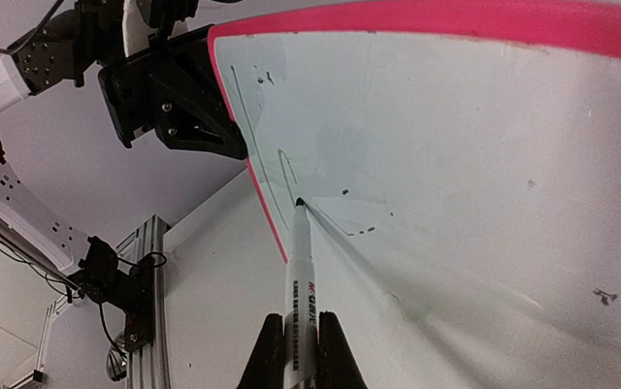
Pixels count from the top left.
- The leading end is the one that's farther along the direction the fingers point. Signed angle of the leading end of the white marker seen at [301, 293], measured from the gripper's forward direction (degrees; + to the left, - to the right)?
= 0
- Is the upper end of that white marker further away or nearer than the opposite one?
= Further away
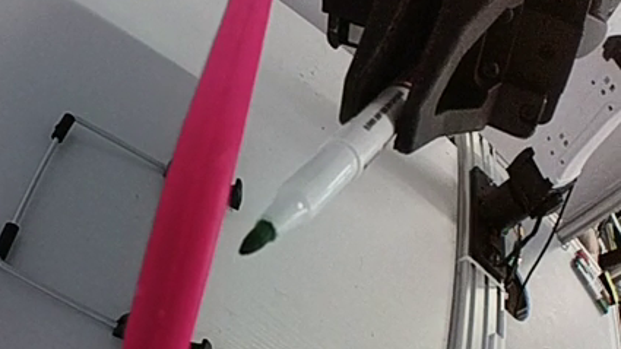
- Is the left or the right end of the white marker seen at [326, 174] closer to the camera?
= Left
